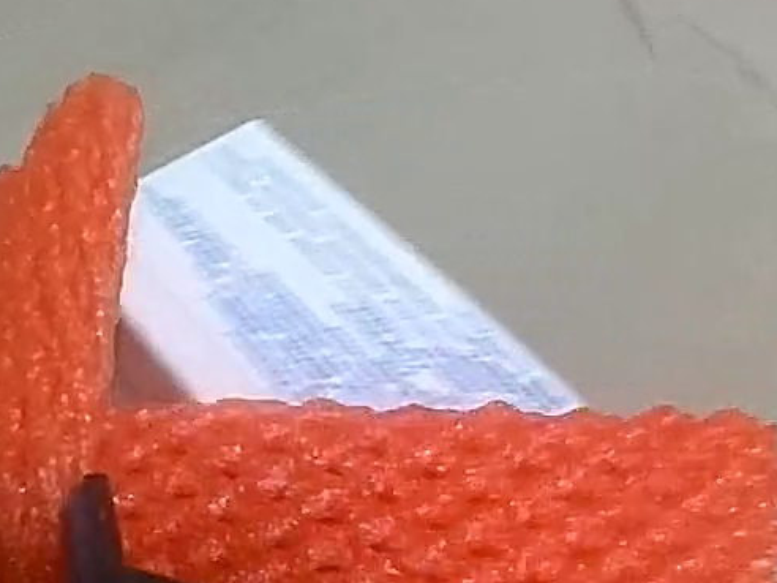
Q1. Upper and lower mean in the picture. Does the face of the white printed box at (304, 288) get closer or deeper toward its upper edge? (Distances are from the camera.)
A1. Deeper

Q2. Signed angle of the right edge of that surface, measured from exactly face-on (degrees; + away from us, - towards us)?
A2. 0

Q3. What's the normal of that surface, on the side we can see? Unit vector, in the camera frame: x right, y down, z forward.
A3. [0.07, -0.66, -0.75]

